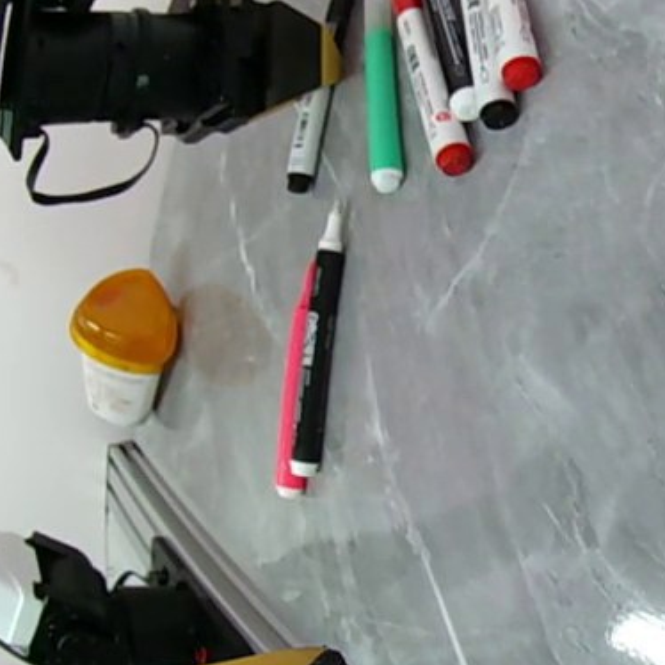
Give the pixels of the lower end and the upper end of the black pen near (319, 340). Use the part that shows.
(307, 477) and (339, 203)
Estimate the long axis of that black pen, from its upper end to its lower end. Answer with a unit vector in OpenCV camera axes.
x=-0.13, y=0.99, z=-0.03
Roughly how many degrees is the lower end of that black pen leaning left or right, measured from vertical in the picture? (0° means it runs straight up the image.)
7 degrees left
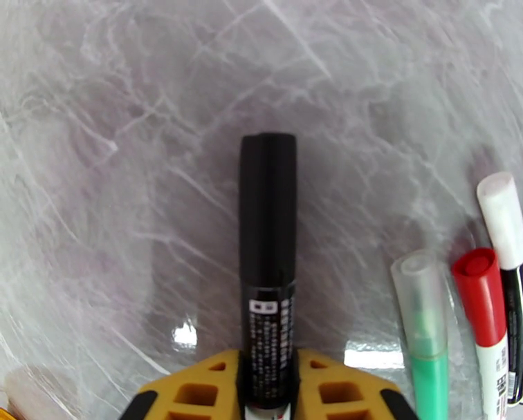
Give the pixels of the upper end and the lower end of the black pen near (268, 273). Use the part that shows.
(268, 132) and (268, 409)
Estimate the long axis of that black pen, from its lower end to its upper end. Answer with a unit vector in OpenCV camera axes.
x=0.00, y=-0.99, z=-0.15
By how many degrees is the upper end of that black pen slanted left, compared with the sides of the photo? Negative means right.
0
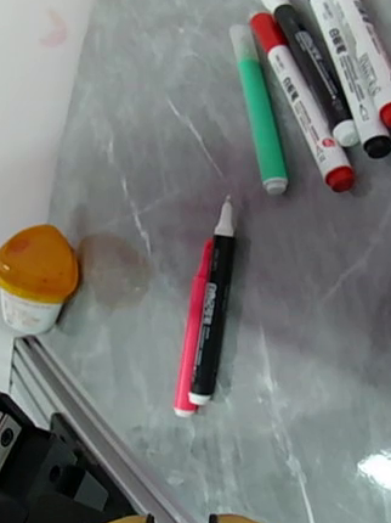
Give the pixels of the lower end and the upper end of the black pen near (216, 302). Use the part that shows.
(201, 406) and (230, 197)
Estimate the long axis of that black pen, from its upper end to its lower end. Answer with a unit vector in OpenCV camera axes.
x=-0.13, y=0.99, z=0.02
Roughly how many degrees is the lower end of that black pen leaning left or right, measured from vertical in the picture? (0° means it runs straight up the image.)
8 degrees left
